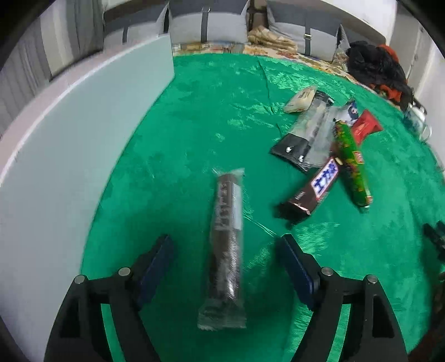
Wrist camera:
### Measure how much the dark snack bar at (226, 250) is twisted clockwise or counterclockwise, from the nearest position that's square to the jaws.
4 deg clockwise

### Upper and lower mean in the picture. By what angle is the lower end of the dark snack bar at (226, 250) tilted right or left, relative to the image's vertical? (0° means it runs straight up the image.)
3 deg left

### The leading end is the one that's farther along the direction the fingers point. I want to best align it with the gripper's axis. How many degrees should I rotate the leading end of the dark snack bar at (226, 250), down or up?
turn it 48 deg down

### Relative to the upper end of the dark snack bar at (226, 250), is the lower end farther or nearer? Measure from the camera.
nearer

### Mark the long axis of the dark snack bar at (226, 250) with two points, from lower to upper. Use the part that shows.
(221, 331) and (229, 167)

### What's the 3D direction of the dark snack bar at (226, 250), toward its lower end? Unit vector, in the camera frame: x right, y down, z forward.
x=-0.06, y=0.86, z=-0.50

